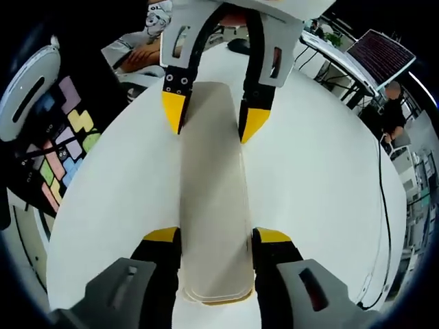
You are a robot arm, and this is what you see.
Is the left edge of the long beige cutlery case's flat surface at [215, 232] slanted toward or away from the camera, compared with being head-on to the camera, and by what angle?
2° toward.

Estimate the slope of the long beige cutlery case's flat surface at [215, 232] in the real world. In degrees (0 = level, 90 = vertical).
6°.

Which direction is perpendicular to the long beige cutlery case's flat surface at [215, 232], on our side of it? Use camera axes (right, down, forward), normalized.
(0.07, -0.48, -0.87)

